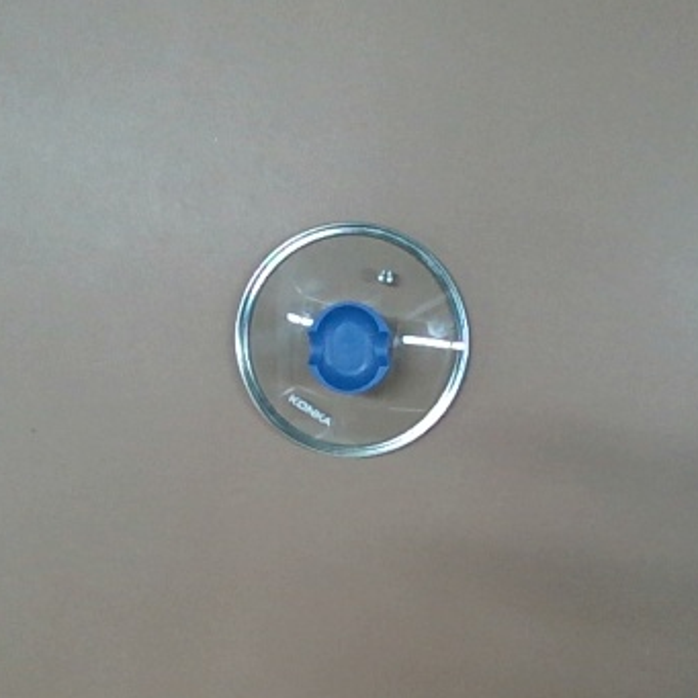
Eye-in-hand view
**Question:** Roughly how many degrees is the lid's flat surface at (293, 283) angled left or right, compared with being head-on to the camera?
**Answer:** 7° left

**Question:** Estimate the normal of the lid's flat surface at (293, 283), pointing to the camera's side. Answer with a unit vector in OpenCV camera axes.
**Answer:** (-0.05, 0.06, -1.00)

